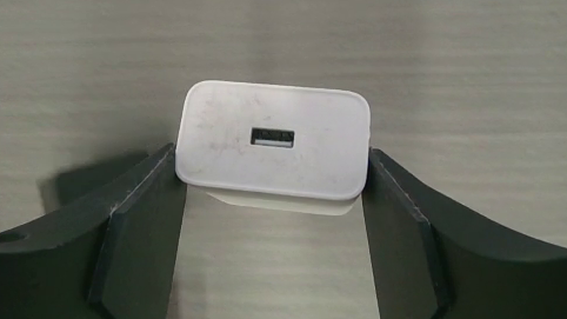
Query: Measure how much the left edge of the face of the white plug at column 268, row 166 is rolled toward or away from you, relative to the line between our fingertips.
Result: away from me by 7°
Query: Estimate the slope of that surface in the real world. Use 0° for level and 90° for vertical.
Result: 16°
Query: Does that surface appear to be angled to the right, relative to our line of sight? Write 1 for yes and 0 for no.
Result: 0
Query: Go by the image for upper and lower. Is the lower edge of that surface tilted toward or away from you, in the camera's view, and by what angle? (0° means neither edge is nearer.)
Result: toward me by 10°
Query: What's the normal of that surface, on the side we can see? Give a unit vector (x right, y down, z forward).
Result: [-0.12, -0.18, -0.98]
